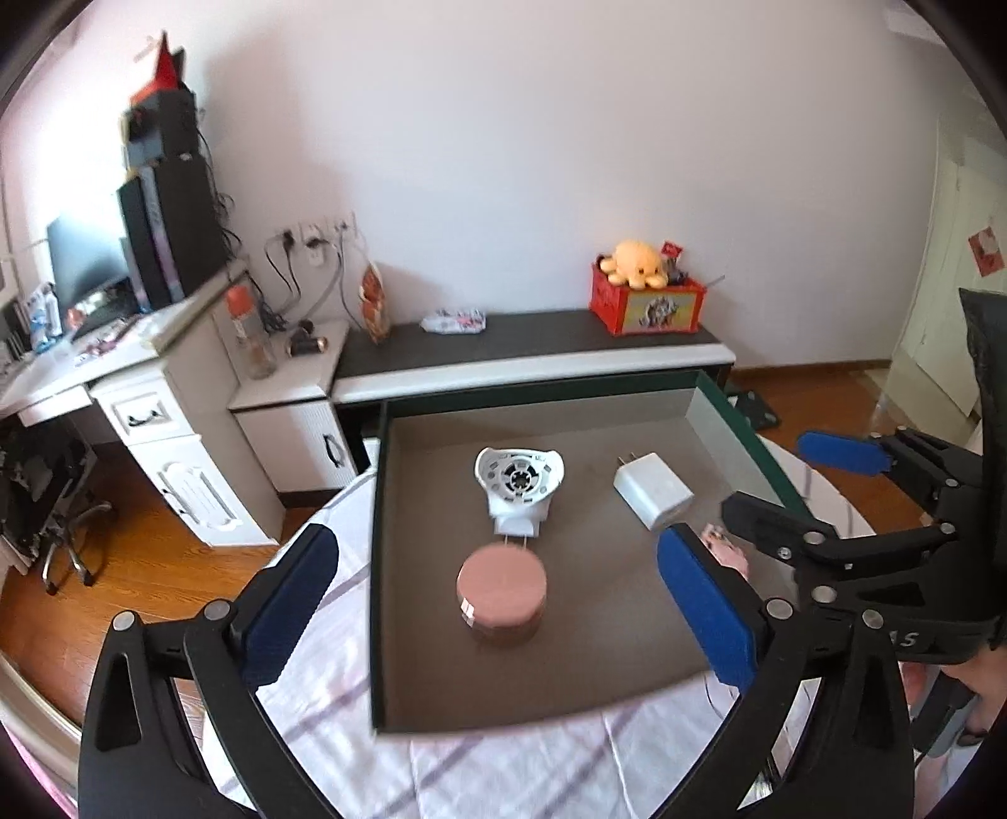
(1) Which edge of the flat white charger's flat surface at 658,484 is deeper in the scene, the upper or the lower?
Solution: the upper edge
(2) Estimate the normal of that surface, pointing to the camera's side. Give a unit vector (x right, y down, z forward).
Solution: [-0.02, -0.76, -0.64]
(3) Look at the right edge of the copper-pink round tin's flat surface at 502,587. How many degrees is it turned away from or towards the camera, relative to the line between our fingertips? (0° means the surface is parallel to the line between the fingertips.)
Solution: towards the camera by 1°
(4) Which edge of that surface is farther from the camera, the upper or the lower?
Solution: the upper edge
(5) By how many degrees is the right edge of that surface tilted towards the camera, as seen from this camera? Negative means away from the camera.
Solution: -1
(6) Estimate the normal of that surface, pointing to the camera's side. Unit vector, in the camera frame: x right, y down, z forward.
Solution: [0.01, -0.73, -0.69]
